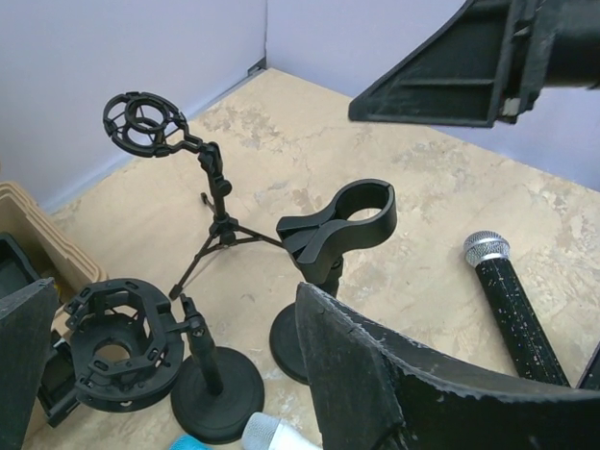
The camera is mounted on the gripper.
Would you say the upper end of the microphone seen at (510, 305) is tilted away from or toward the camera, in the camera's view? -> Away
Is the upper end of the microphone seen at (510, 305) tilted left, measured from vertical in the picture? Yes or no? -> Yes
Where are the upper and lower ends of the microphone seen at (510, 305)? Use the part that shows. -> (479, 231) and (546, 388)
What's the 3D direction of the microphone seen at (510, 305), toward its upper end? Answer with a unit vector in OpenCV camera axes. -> [-0.07, -0.79, 0.60]
